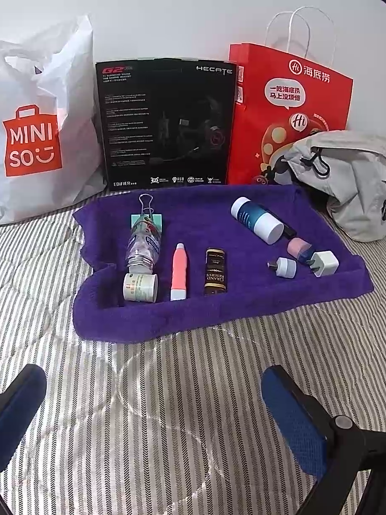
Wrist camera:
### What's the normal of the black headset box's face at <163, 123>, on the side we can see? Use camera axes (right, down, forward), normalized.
x=0.16, y=0.68, z=-0.72

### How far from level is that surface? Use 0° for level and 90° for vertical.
89 degrees

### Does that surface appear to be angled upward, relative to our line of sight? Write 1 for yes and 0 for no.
0

